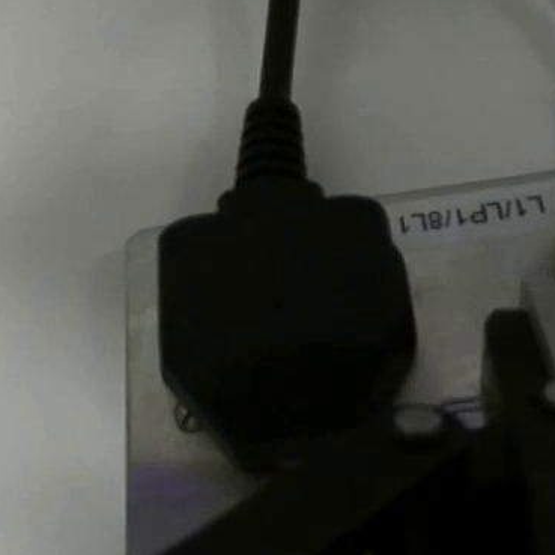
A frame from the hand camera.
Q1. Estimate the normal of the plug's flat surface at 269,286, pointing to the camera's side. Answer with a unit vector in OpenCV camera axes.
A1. x=-0.12, y=-0.50, z=-0.85

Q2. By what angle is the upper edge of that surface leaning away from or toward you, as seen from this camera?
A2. 30° away

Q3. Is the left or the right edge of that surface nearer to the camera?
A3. Right

